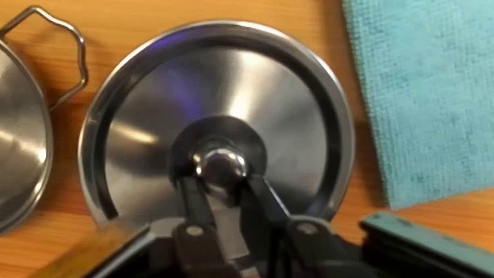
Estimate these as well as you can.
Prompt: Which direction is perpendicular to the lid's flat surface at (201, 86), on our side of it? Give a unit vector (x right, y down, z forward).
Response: x=0.15, y=0.28, z=-0.95

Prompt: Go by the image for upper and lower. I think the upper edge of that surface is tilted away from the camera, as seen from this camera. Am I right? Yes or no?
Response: No

